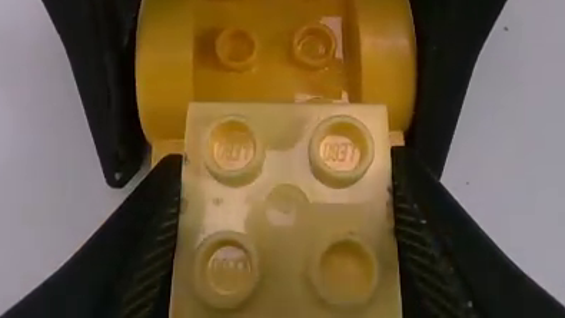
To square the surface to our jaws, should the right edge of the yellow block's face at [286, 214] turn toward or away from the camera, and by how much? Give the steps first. Normal (right, down, forward): [-0.02, -0.10, -0.99]
Line between the fingertips: [1.00, 0.00, -0.01]
Result: Turn it 1 degree away from the camera
